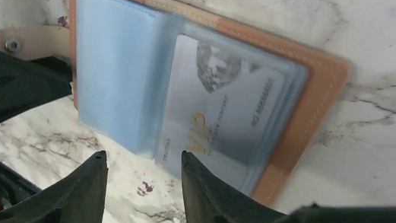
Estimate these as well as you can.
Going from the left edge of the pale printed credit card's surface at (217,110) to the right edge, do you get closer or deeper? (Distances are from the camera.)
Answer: Closer
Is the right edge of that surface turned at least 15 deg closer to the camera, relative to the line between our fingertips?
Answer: Yep
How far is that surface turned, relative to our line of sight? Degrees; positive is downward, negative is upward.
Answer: 24
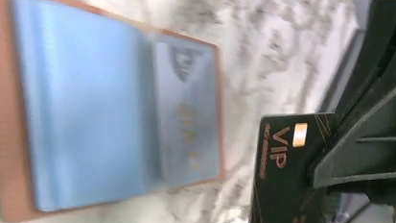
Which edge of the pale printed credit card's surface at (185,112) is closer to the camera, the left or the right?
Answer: Left
